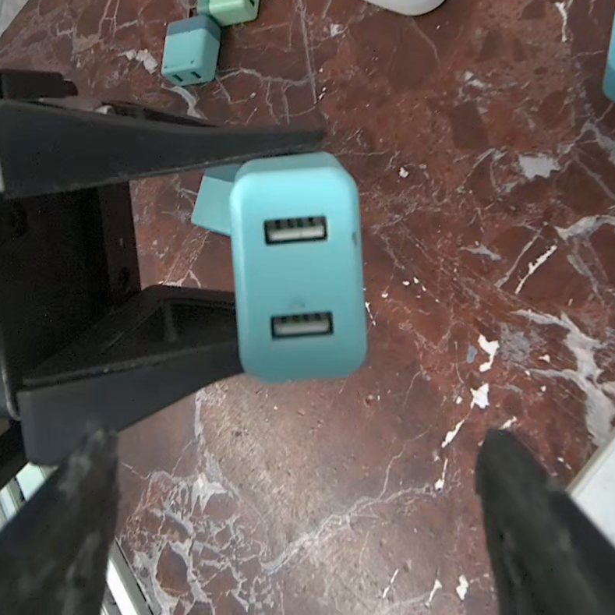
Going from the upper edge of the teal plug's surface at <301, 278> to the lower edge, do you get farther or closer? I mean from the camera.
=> farther
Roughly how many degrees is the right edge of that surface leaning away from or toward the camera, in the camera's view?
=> 2° away
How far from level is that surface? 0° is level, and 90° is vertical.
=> 37°
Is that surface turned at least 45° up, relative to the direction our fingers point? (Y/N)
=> N
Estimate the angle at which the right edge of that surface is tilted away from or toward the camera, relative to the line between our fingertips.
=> 0°
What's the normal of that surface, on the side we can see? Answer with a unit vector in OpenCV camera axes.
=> [0.04, 0.33, -0.94]
